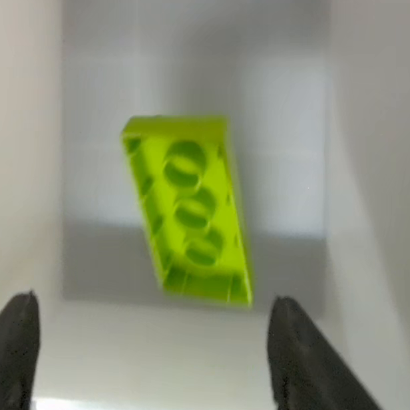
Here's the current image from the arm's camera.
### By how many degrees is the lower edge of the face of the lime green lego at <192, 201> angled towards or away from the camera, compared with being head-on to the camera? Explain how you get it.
Normal (right, down, forward): (-0.10, 0.59, -0.80)
Result: 36 degrees away

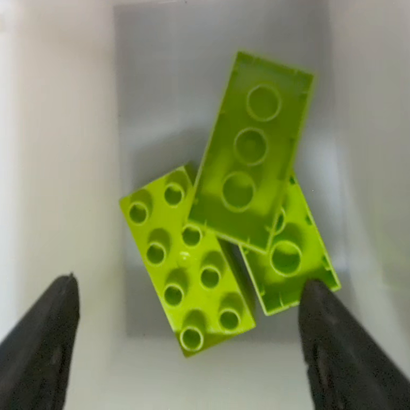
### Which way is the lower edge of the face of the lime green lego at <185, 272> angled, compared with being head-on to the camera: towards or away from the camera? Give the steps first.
Normal (right, down, forward): (-0.09, 0.21, -0.97)
Result: away

